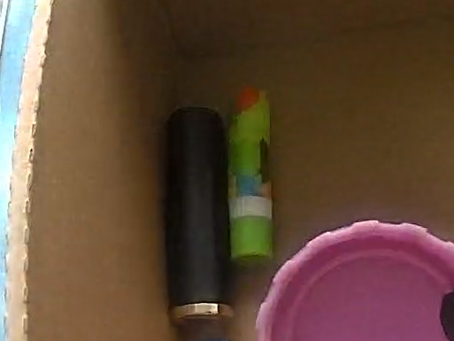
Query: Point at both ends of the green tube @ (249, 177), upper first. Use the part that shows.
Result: (248, 90) and (251, 263)
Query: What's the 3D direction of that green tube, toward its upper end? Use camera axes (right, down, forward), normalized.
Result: [-0.01, -0.90, 0.43]
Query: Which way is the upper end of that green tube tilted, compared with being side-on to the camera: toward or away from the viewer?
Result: away
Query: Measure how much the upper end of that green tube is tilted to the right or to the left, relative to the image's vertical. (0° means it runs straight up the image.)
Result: left by 1°
